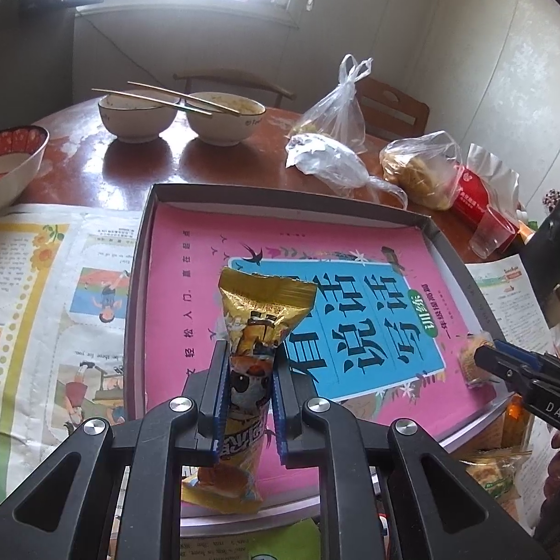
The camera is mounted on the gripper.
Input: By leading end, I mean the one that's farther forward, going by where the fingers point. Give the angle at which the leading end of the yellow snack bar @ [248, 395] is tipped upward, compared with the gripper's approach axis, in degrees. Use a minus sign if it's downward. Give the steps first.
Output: Ends: upper [266, 274]; lower [229, 513]
Axis, lower to upper (right, down, forward): [0.14, -0.99, 0.08]
Fingers: [-0.11, -0.27, 0.96]
Result: 70
